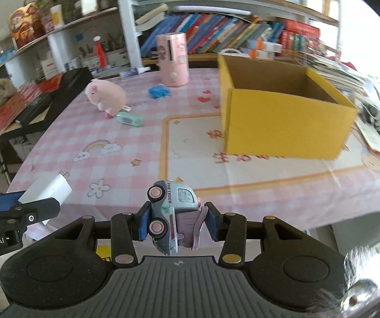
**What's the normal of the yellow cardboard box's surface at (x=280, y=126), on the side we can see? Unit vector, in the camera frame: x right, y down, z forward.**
[-0.09, 0.72, -0.69]

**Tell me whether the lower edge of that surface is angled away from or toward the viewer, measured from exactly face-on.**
away

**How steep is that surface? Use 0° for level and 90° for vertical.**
89 degrees

